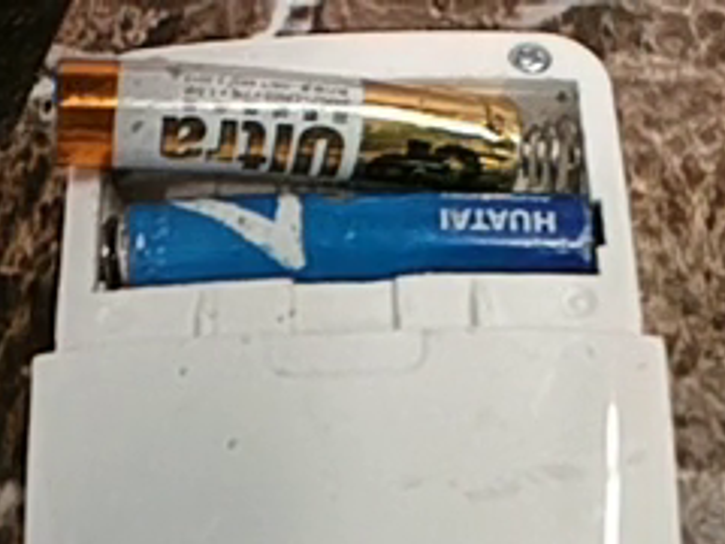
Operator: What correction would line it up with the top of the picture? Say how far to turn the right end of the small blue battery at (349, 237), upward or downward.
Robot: Turn it down by 2 degrees
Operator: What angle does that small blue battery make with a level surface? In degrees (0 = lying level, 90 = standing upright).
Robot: 1 degree
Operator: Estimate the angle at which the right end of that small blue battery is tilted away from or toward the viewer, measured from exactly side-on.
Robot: Toward by 1 degree
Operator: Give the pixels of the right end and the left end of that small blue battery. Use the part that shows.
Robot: (593, 237) and (105, 253)
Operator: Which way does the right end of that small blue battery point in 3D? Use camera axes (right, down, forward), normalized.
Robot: [1.00, -0.03, -0.01]
